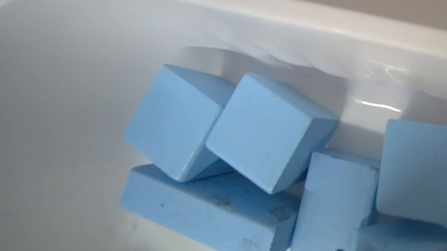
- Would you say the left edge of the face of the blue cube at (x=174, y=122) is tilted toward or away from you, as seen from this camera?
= away from me
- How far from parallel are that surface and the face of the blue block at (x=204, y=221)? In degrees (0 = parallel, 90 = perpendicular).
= 5 deg
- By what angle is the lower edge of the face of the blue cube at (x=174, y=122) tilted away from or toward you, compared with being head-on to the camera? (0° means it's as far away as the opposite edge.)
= 1 deg toward me
